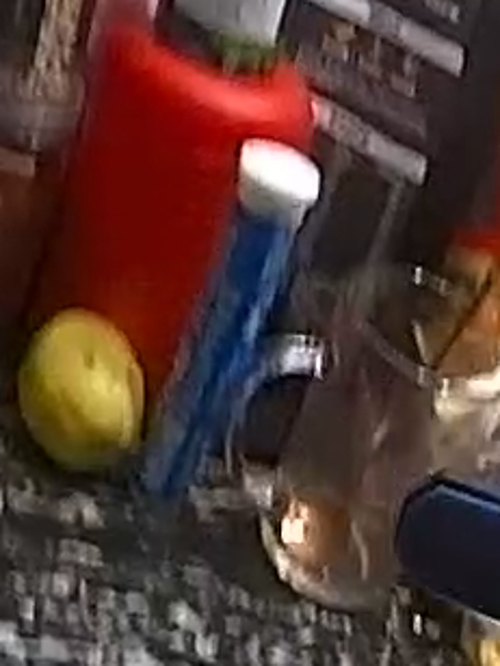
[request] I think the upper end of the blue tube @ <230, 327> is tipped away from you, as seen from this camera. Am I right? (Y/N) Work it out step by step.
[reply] Ends: upper <293, 150>; lower <154, 499>
Axis, lower to upper (right, down, forward): (0.37, -0.82, -0.43)
Result: N
